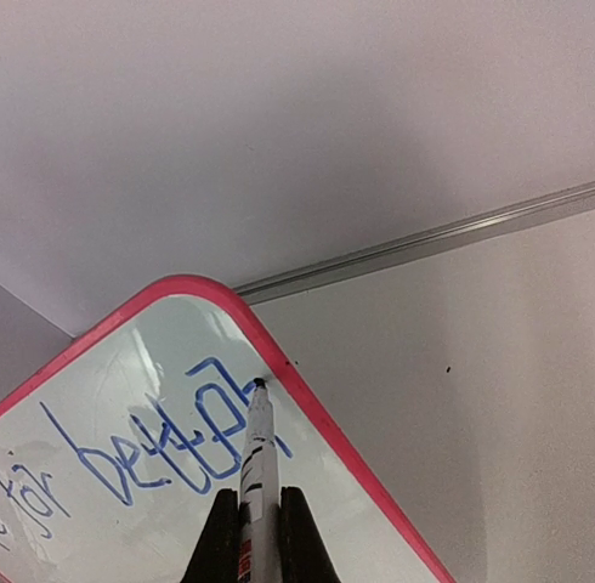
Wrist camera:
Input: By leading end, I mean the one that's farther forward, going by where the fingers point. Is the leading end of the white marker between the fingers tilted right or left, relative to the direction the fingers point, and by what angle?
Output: 0°
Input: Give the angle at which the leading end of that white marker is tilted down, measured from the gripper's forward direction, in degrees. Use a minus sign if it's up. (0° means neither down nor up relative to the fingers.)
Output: 16
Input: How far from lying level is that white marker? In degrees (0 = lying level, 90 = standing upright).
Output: 30°
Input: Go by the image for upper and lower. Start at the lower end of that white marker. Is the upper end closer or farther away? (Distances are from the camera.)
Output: farther away
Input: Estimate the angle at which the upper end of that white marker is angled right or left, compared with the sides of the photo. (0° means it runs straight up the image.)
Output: 0°
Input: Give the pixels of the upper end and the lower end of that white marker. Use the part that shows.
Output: (261, 378) and (260, 582)
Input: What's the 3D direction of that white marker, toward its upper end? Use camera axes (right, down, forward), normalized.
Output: [-0.08, -0.18, 0.98]
